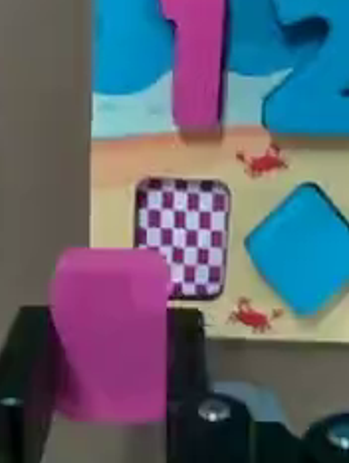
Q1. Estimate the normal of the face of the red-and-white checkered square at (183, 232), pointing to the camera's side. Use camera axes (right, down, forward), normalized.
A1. (0.00, 0.34, -0.94)

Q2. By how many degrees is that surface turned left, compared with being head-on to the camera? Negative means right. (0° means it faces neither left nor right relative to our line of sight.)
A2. -1

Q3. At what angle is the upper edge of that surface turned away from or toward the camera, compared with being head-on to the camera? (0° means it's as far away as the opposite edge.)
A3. 20 deg toward the camera

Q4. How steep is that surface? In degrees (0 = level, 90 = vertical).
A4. 1 deg

